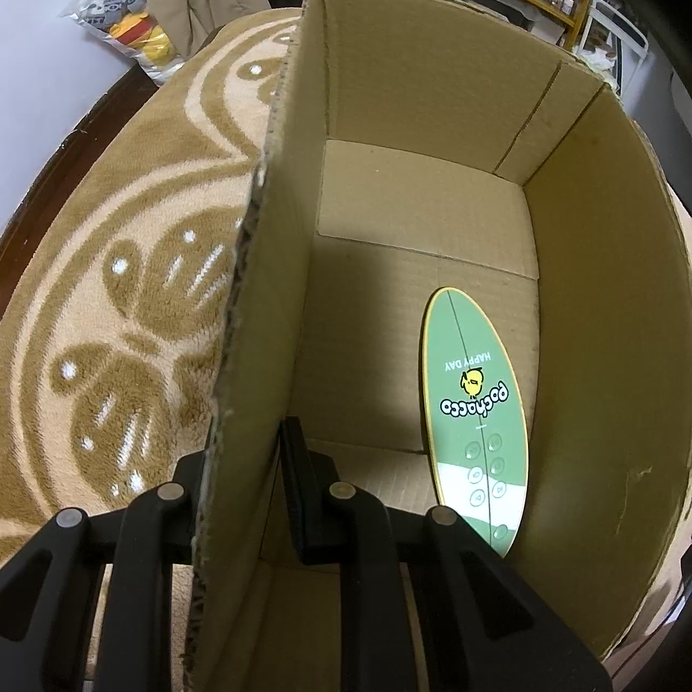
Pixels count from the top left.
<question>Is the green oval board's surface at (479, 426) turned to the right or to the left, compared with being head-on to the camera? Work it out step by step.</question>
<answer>Normal (right, down, forward): (0.09, -0.20, -0.98)
Result: right</answer>
